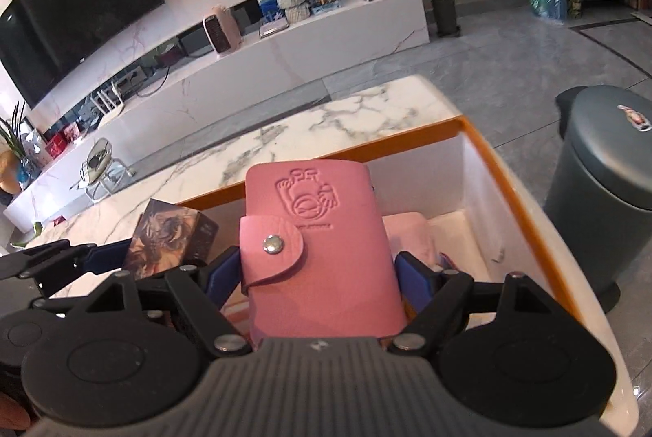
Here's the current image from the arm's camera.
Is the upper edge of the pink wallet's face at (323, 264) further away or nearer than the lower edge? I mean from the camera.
Further away.

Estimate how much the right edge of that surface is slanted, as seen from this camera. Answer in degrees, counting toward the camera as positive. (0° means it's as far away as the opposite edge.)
2

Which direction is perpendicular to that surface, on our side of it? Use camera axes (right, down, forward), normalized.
x=-0.02, y=-0.52, z=-0.85

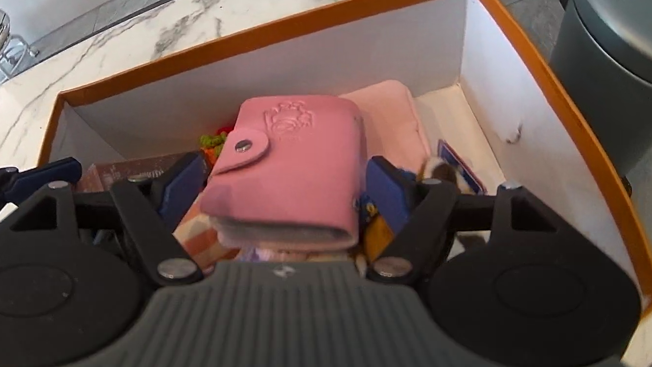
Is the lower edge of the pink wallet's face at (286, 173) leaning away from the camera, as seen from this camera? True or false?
False.

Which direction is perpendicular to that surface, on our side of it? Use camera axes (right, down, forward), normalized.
x=-0.06, y=-0.64, z=-0.76

